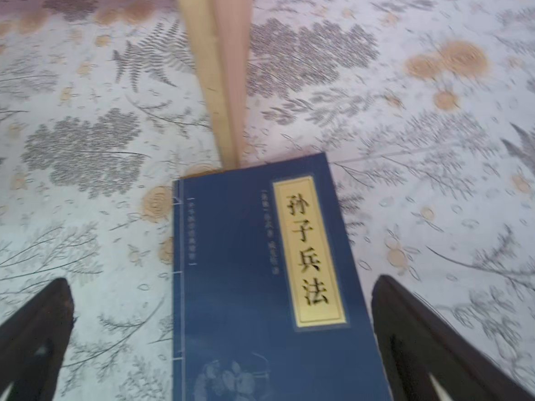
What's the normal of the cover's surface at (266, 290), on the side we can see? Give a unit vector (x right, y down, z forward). x=-0.07, y=-0.29, z=-0.95
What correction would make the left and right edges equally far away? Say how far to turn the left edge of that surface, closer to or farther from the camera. turn it 5° closer to the camera
